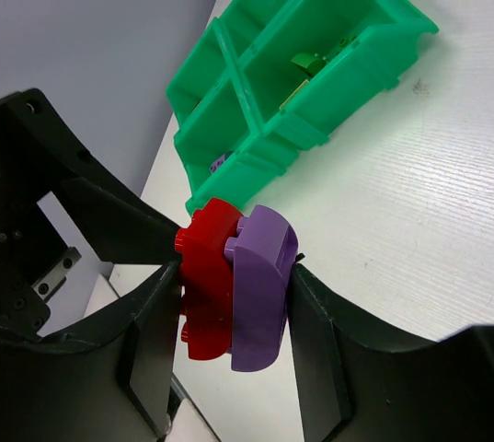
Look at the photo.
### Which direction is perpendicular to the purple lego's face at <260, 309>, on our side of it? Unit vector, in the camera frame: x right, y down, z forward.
(-0.20, 0.47, -0.86)

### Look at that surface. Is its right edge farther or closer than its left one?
Closer.

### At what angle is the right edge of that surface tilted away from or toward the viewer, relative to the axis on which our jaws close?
Toward the viewer by 13°.

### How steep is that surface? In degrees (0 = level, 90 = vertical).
53°.

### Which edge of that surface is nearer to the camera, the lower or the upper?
The upper edge.

